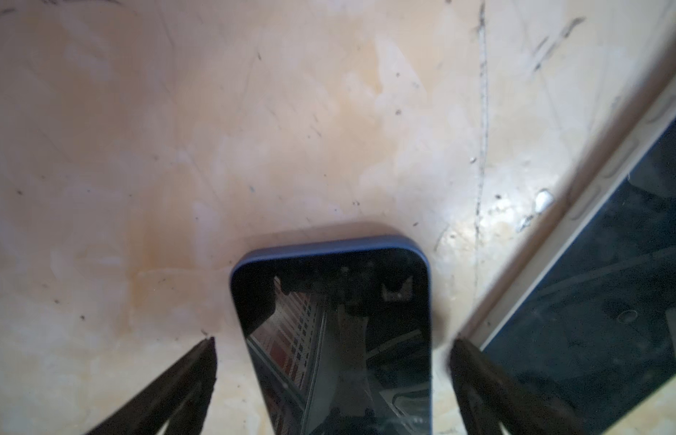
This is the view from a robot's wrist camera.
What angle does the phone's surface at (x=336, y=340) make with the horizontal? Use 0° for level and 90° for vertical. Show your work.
Normal (right, down, forward): (-0.05, 0.33, -0.94)
Up: (-0.03, 0.33, -0.94)
Result: 1 deg
